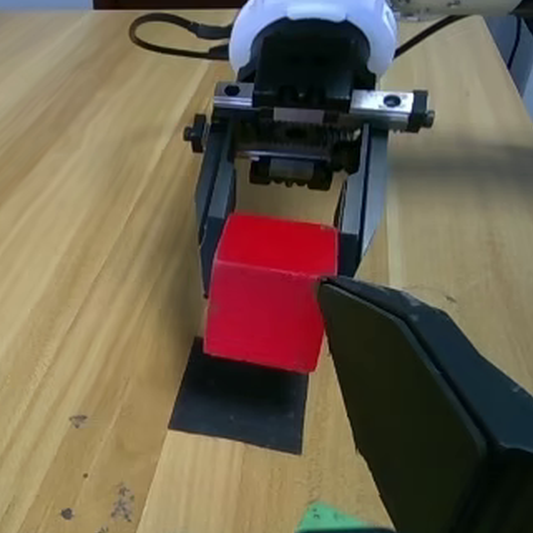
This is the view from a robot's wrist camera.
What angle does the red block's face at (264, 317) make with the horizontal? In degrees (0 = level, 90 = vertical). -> 83°
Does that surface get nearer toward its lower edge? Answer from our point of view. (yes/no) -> no
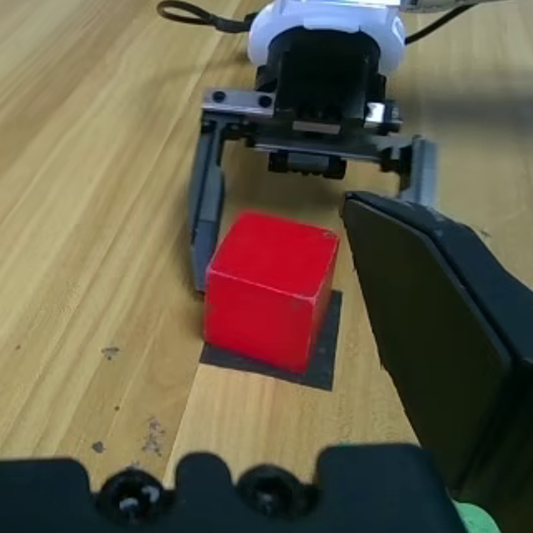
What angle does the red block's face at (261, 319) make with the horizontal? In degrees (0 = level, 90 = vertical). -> 88°
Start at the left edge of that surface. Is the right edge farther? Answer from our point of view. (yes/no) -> no
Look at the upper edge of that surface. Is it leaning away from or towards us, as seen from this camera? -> towards us
